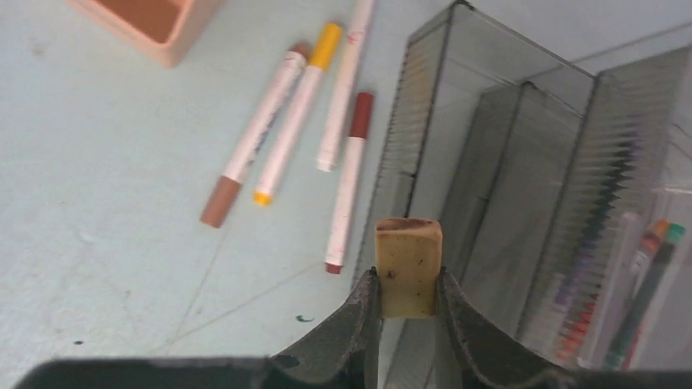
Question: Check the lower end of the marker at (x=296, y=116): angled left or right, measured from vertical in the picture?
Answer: Left.

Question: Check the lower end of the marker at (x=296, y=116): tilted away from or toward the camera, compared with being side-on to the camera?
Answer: Toward the camera.

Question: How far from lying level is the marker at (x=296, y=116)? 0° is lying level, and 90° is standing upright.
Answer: 0°.

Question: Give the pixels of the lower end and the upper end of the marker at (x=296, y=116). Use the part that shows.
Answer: (x=260, y=204) and (x=335, y=24)

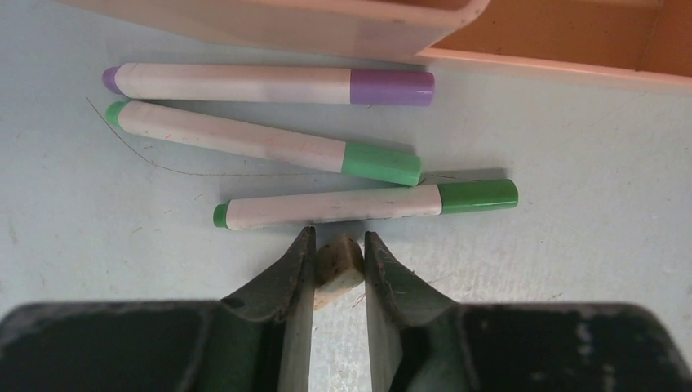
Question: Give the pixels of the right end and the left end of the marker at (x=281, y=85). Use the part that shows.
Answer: (x=434, y=90) and (x=102, y=79)

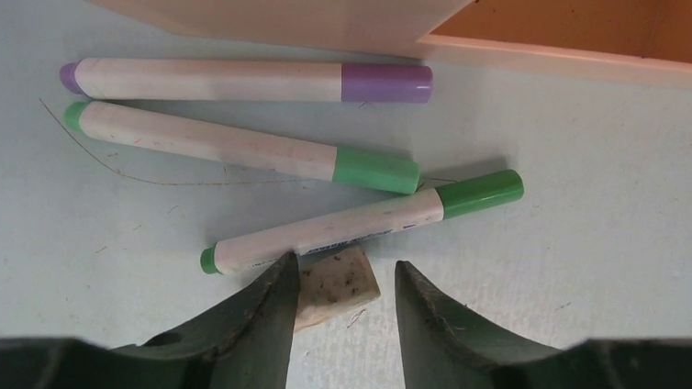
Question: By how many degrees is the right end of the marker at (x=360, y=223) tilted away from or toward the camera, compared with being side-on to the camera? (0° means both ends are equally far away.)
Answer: Toward the camera by 2°.

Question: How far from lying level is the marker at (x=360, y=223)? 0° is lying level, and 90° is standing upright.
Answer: 0°.

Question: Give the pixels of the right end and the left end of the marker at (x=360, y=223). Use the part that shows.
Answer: (x=522, y=183) and (x=200, y=263)

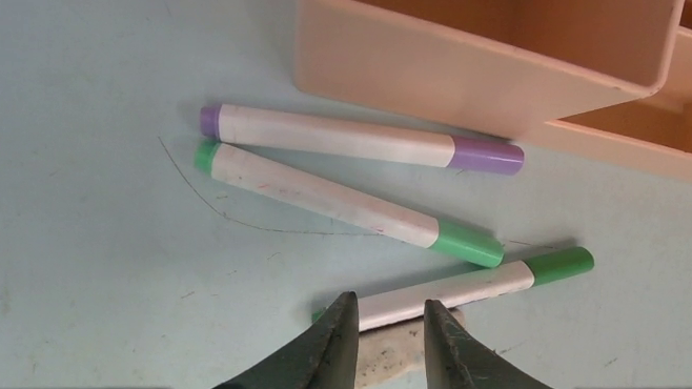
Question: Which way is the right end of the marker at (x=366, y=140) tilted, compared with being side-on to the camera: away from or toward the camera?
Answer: Away from the camera.

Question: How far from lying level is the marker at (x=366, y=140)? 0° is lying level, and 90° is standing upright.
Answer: 1°.

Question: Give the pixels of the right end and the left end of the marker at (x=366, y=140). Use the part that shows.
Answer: (x=523, y=161) and (x=200, y=119)

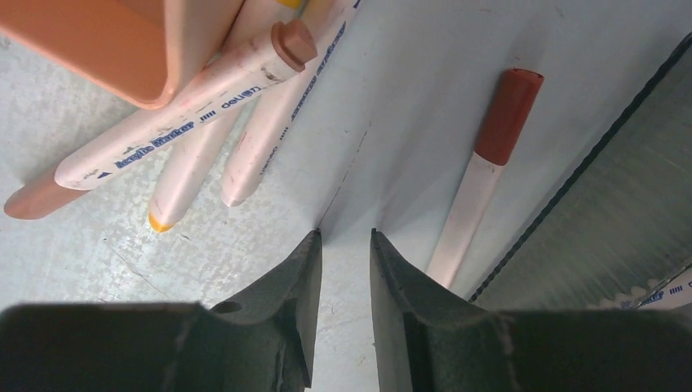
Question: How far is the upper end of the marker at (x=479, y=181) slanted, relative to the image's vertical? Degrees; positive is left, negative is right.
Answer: -24

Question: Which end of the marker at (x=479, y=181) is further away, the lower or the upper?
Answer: The lower end.

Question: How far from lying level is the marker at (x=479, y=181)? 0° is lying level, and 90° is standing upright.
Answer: 3°.

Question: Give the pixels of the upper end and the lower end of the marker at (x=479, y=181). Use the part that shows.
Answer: (x=528, y=70) and (x=435, y=282)

